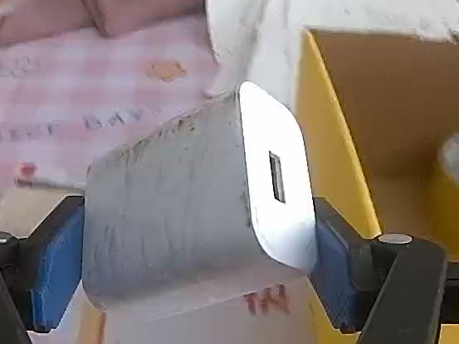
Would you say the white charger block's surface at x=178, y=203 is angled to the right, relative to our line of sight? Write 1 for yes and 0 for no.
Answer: 0
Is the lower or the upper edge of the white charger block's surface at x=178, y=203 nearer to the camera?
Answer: lower
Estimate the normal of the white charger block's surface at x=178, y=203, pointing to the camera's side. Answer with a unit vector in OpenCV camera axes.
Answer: x=-0.50, y=-0.34, z=-0.79
